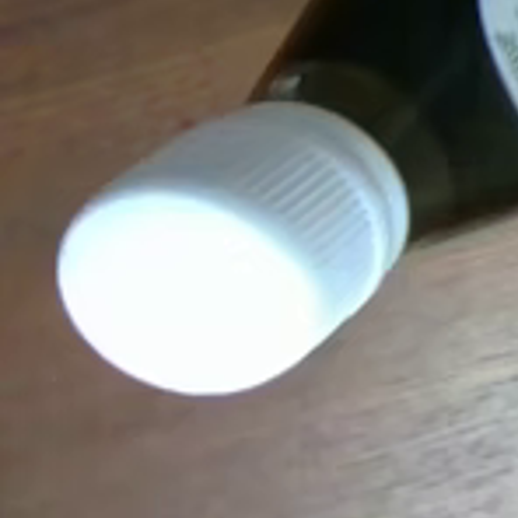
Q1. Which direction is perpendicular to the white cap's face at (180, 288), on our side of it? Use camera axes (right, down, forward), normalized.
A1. [-0.52, 0.49, -0.70]

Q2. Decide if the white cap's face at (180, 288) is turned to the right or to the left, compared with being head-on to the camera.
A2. to the left

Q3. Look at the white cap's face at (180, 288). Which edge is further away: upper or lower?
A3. the lower edge

